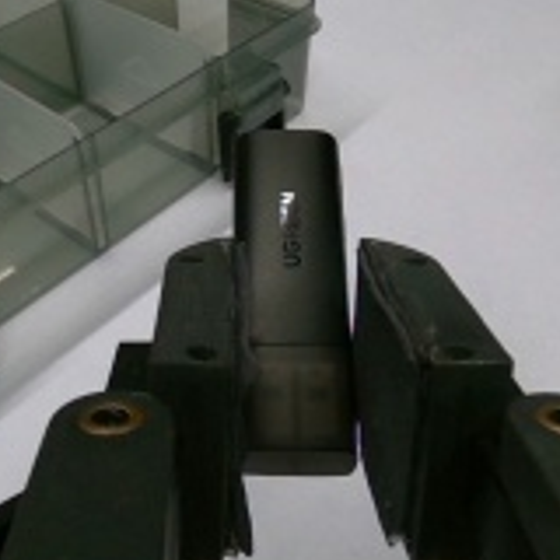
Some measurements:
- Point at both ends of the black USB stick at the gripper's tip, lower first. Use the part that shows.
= (x=304, y=473) and (x=284, y=129)
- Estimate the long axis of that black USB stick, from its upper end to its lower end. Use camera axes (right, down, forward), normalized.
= [0.04, 0.88, -0.47]
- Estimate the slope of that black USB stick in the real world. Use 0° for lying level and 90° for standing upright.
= 16°
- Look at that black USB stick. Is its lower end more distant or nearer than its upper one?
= nearer
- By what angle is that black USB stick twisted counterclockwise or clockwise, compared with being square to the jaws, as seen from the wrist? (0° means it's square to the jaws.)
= 2° CCW
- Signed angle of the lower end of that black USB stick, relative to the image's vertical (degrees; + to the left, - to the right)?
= -3
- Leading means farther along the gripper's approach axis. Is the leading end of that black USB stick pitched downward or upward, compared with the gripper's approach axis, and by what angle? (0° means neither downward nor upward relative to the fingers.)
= 46° up
